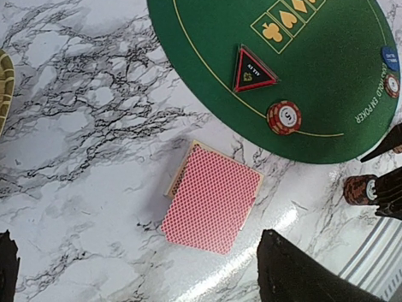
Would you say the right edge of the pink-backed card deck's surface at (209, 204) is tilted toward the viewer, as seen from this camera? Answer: no
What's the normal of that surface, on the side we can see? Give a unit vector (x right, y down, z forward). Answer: (0.27, -0.12, -0.96)
